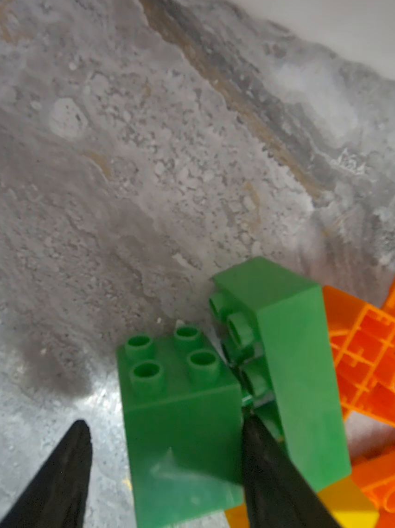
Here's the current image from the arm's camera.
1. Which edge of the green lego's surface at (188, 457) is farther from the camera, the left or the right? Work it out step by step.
Normal (right, down, forward): [0.25, 0.18, -0.95]
Result: right
